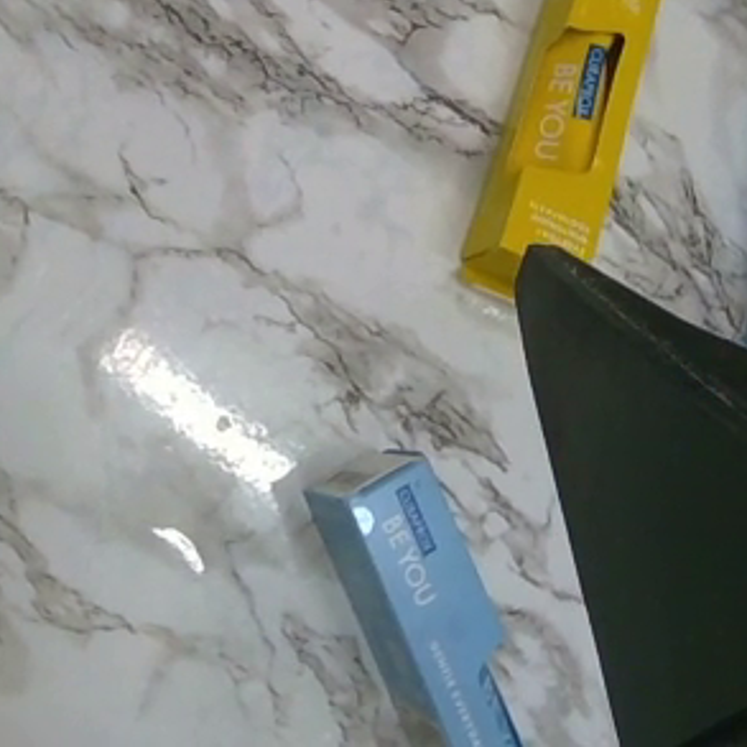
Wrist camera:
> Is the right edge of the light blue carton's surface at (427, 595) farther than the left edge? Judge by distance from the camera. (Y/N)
Y
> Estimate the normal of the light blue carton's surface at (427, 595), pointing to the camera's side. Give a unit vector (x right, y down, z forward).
x=0.39, y=-0.03, z=-0.92
